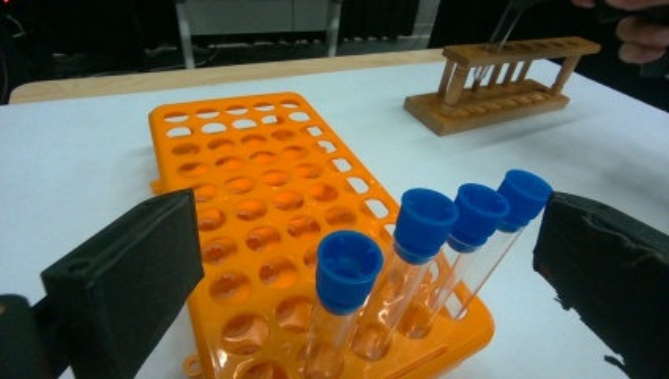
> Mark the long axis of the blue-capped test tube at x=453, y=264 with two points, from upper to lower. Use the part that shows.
x=492, y=190 and x=414, y=339
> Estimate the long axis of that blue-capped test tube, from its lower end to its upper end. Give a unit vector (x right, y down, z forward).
[0.07, -0.73, -0.68]
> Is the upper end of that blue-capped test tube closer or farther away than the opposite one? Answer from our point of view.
Closer.
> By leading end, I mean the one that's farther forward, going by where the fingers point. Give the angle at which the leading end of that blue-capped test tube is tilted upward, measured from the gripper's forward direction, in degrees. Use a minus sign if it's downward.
-64
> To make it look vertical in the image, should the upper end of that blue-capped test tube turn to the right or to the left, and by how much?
Turn it to the left by 28°.
